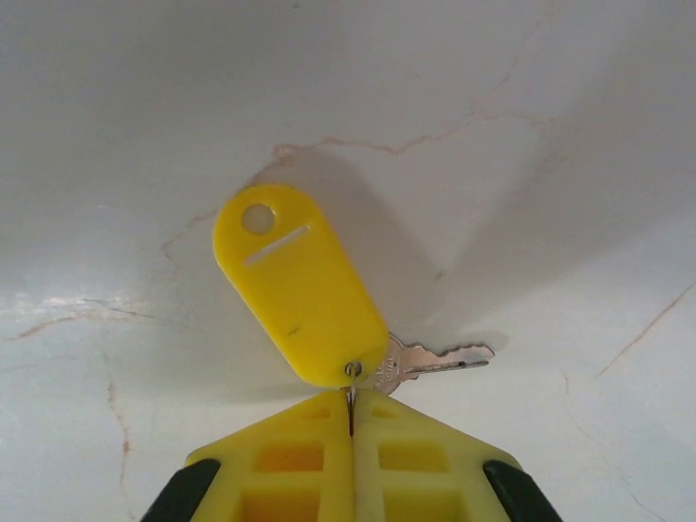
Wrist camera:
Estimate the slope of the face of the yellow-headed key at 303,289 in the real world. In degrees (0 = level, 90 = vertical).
4 degrees.

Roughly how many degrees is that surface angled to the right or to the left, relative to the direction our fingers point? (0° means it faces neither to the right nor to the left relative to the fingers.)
12 degrees right.

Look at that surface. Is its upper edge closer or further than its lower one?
Closer.

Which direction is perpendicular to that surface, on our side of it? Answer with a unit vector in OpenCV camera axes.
[0.20, 0.33, -0.92]

